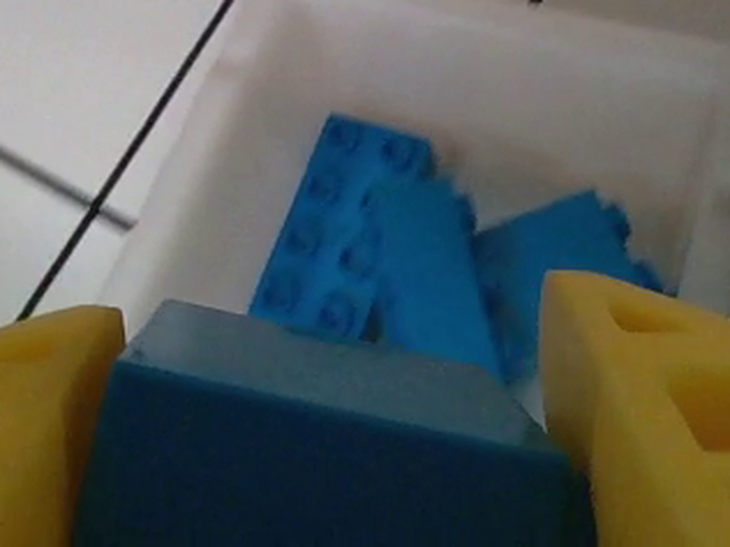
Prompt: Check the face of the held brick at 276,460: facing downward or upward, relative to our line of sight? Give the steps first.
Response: Normal (right, down, forward): (0.02, 0.12, -0.99)
Result: down

